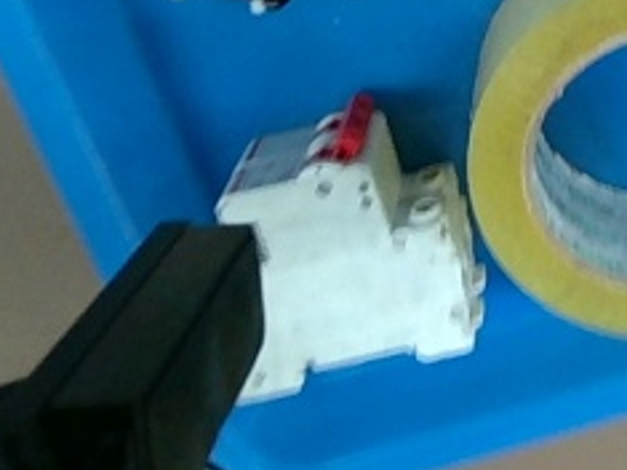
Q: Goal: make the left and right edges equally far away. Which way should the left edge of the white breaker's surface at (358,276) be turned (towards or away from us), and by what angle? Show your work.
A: Normal (right, down, forward): (-0.12, 0.53, -0.84)
Result: turn it towards us by 6°
